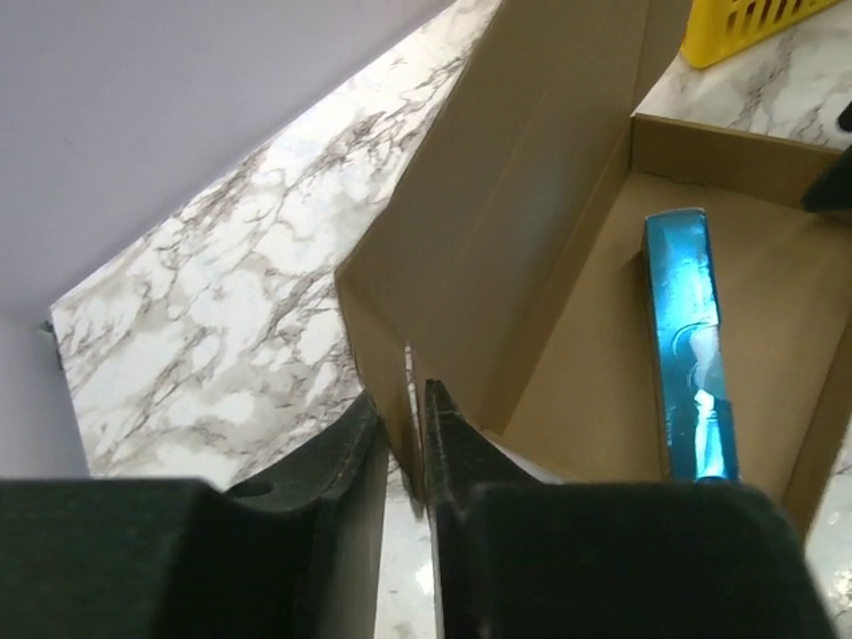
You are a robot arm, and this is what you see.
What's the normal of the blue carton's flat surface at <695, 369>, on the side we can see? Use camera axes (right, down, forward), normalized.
[-0.28, -0.36, -0.89]

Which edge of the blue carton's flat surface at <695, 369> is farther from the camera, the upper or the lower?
upper

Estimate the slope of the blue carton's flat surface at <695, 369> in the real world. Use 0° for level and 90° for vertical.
1 deg

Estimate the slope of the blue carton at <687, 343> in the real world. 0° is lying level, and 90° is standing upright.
1 deg

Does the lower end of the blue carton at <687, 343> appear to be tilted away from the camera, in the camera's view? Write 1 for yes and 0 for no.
0

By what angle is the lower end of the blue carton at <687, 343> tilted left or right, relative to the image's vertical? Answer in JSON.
{"direction": "right", "degrees": 6}

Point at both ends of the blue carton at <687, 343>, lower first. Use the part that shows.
<700, 480> and <673, 210>

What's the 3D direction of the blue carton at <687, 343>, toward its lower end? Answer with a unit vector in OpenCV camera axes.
[-0.08, 0.93, -0.36]

